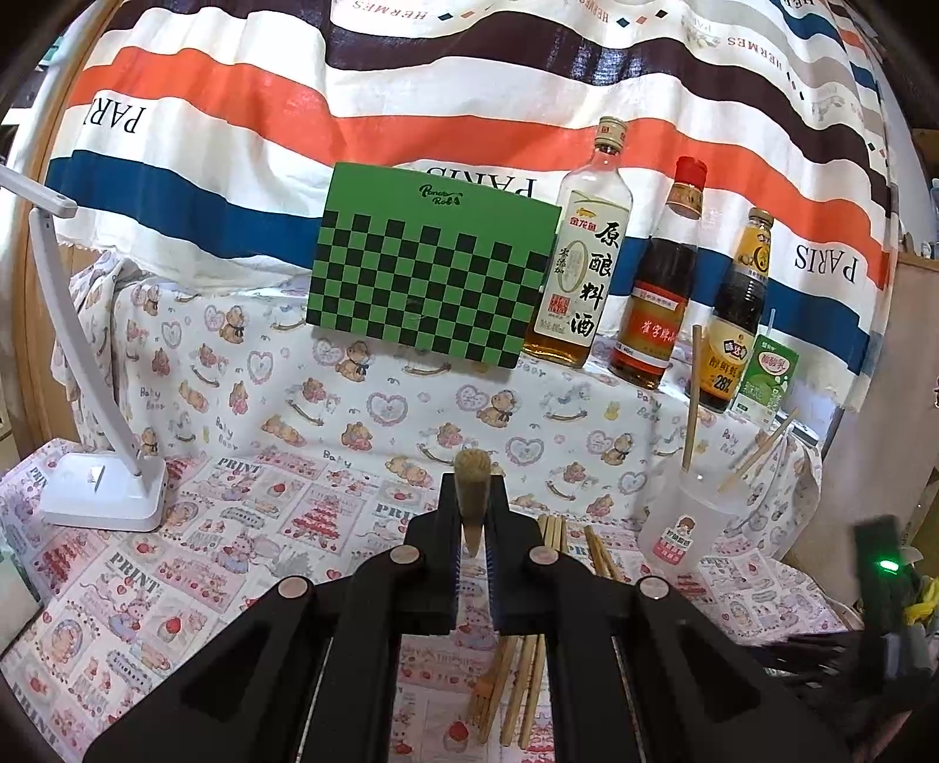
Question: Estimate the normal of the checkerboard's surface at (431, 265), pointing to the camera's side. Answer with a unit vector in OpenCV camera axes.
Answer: [0.00, 0.38, -0.93]

